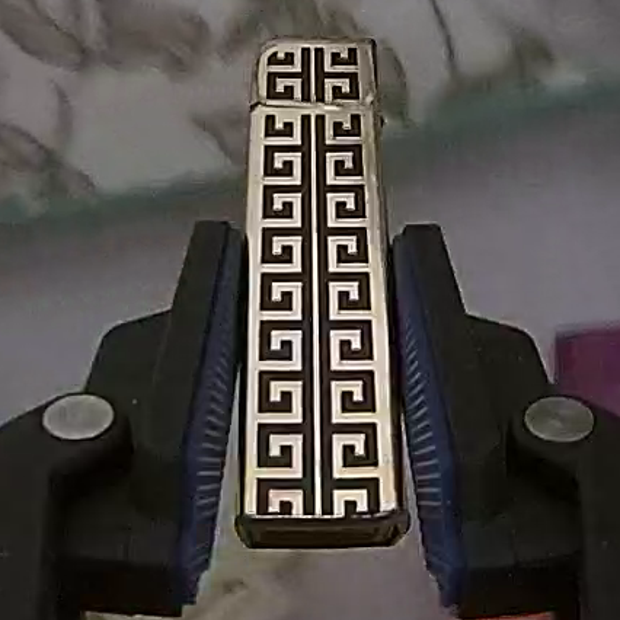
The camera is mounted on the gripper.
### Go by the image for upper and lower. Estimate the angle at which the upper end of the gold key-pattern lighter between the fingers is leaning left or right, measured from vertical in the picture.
2° left

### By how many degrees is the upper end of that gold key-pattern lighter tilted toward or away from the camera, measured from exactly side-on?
34° away

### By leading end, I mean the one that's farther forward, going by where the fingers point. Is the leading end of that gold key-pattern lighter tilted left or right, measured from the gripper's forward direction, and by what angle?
1° left

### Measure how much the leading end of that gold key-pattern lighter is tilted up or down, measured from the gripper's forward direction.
26° up

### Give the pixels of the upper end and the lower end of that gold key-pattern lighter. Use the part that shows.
column 312, row 39 and column 325, row 546

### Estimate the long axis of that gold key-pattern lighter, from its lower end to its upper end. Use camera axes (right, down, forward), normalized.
x=-0.02, y=-0.87, z=0.50

